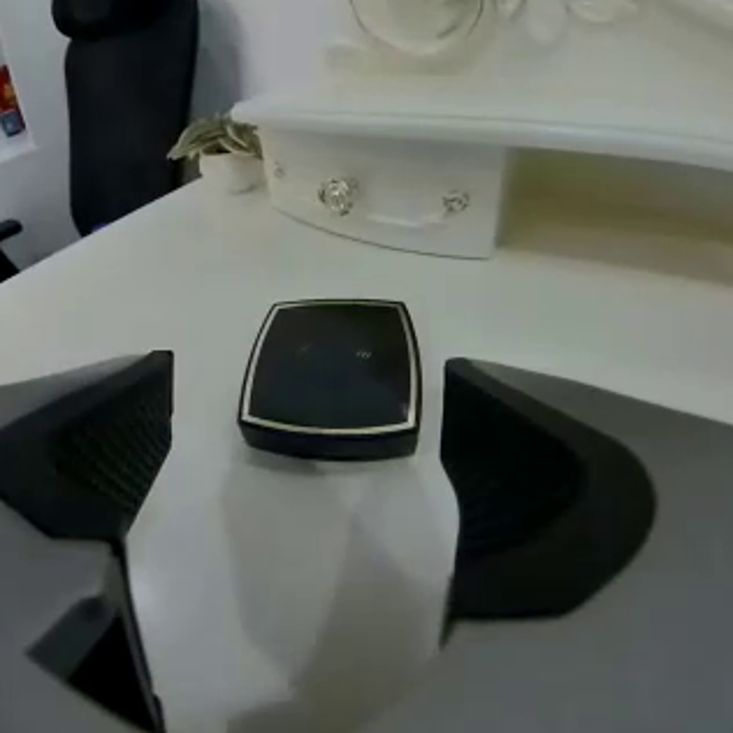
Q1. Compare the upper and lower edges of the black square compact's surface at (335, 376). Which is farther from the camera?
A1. The upper edge.

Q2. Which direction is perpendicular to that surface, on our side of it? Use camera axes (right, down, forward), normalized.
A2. (-0.02, -0.56, -0.82)

